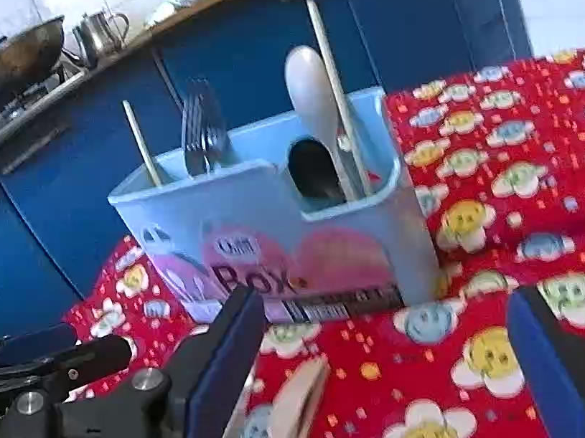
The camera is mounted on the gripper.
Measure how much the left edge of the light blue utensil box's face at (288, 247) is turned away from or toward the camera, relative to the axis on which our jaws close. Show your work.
Normal (right, down, forward): [-0.29, 0.59, -0.76]
Line between the fingertips: [0.98, 0.01, -0.20]
Result: 7° away
